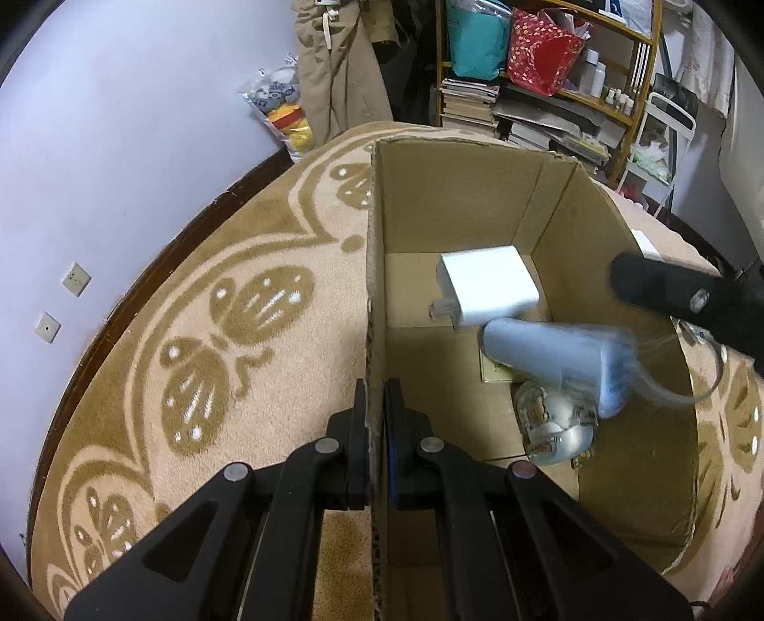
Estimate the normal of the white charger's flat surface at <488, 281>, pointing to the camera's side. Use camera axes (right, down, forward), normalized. (-0.04, -0.47, -0.88)
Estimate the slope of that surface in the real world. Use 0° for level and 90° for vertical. 5°
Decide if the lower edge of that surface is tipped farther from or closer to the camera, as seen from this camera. closer
